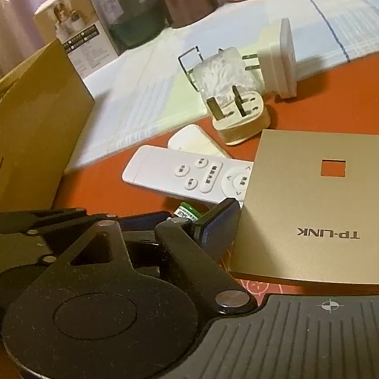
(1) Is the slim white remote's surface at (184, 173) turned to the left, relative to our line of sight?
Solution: yes
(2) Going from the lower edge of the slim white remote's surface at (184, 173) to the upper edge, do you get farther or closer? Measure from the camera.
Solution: farther
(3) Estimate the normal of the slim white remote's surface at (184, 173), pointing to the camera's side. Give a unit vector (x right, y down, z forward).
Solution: [-0.32, -0.54, -0.78]
